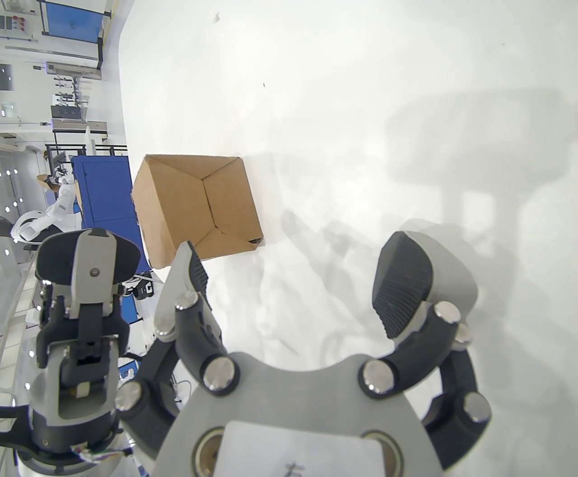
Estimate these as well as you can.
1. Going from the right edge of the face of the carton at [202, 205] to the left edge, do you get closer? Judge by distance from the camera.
Yes.
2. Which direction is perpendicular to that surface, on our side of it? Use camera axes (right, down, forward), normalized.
x=0.62, y=-0.03, z=-0.78
